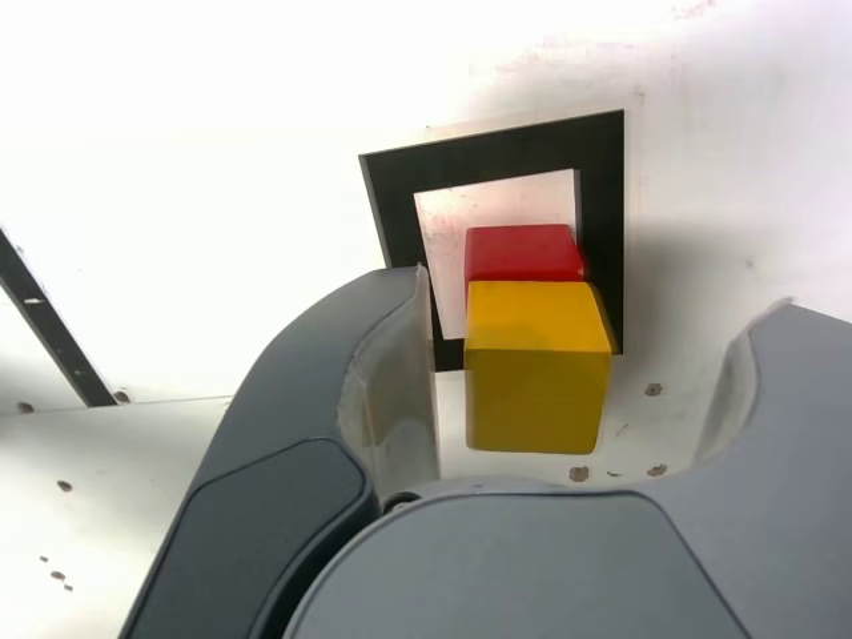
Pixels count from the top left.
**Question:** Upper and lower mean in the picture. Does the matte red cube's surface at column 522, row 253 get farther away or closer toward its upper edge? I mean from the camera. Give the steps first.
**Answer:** Normal (right, down, forward): [-0.07, -0.84, -0.54]
Result: farther away

